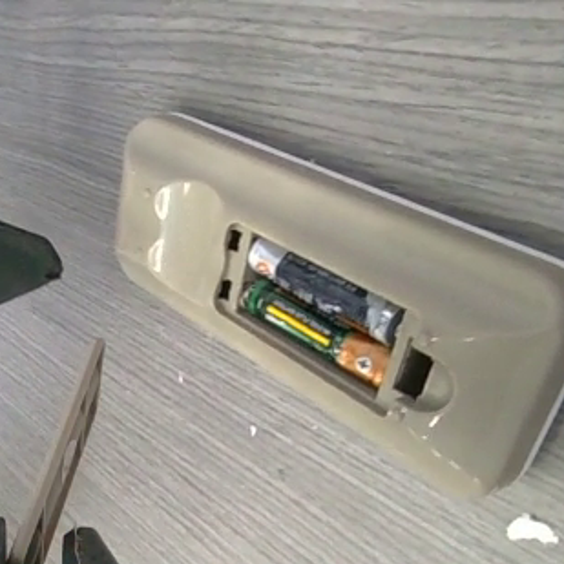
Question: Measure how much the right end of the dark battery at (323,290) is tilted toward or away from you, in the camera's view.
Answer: Toward by 36°.

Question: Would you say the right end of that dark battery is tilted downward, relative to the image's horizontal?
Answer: Yes.

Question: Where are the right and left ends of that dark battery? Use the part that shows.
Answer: (401,331) and (248,251)

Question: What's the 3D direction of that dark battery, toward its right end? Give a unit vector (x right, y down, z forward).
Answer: [0.68, 0.39, -0.62]

